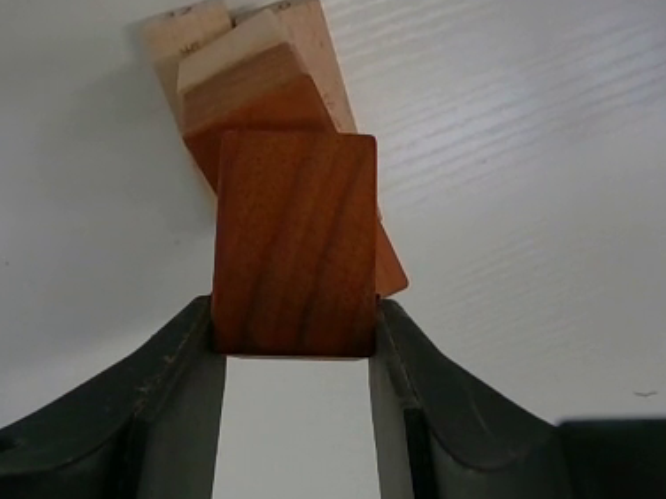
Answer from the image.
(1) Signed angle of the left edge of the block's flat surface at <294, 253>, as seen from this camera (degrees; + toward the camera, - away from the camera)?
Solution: -4
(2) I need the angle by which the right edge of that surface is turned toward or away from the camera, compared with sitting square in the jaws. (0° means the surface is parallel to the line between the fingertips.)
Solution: Toward the camera by 1°
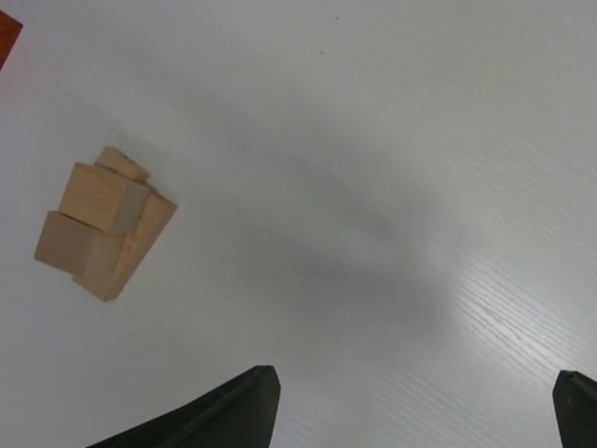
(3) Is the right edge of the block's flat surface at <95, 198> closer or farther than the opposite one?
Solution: Closer
